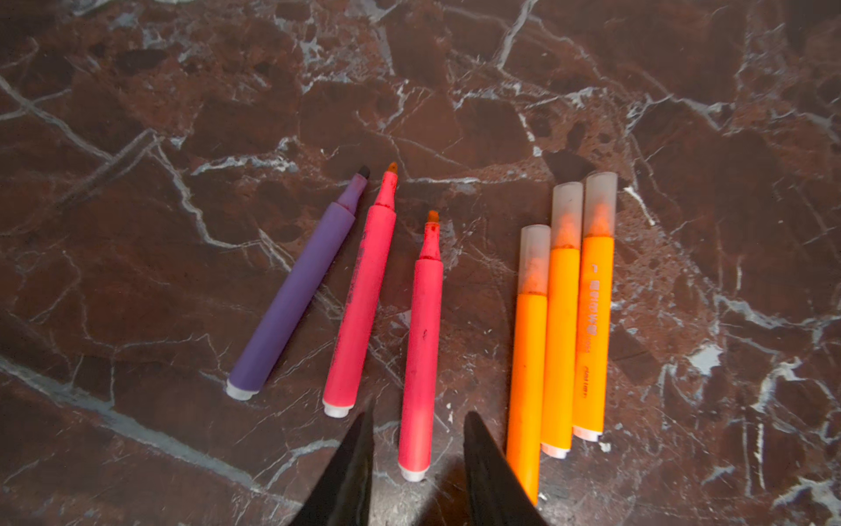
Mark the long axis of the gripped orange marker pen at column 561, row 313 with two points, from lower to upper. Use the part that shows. column 555, row 457 and column 567, row 182
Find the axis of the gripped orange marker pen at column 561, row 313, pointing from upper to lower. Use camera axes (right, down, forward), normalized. (-0.13, 0.98, -0.16)
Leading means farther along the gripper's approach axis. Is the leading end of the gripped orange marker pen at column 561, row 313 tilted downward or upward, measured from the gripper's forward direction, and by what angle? Up by 54 deg
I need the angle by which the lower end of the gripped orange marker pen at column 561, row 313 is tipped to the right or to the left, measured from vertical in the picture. Left by 3 deg
